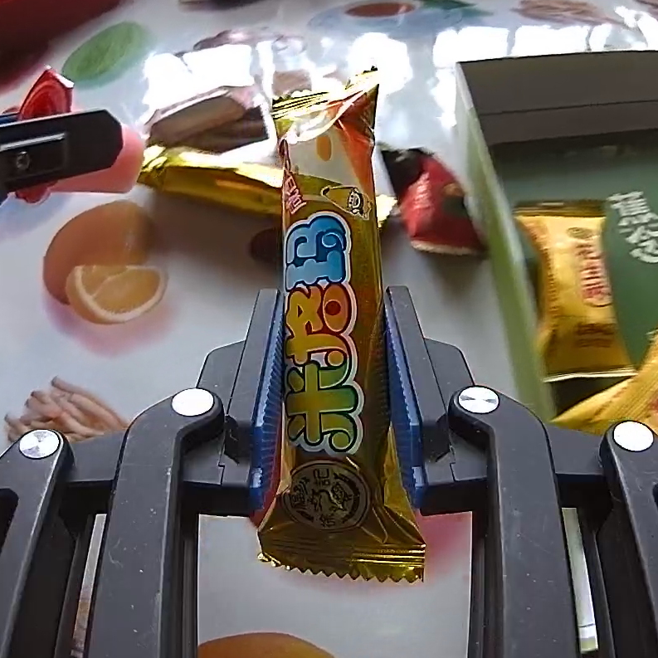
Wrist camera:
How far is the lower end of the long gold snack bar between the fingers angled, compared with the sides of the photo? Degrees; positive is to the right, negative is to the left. 2
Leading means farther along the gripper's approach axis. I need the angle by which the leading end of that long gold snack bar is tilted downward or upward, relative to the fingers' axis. up by 43 degrees
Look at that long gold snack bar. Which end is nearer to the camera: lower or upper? lower
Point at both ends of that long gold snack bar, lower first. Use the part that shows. <341, 588> and <324, 76>
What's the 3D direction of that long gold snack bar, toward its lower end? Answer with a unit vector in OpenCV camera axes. x=0.03, y=0.97, z=-0.25
